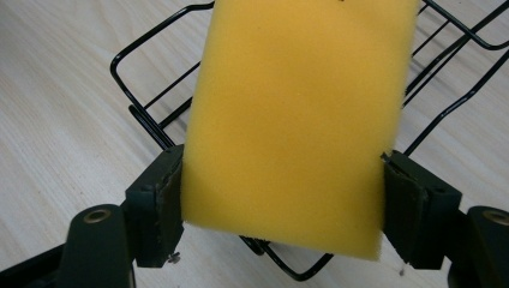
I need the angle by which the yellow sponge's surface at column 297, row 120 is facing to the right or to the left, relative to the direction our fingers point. 0 degrees.
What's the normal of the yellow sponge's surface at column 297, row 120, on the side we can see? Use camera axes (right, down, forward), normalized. [0.00, -0.02, -1.00]
